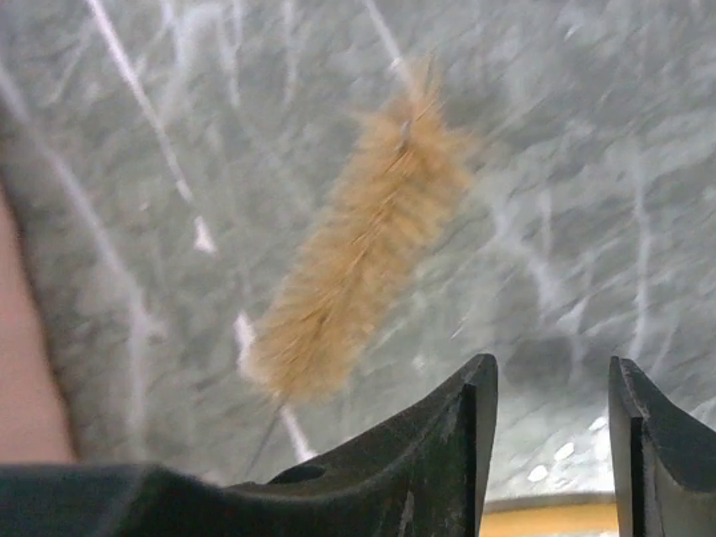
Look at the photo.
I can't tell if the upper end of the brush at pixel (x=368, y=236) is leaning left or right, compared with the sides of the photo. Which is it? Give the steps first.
Ends: upper (x=452, y=78); lower (x=282, y=400)
Result: right
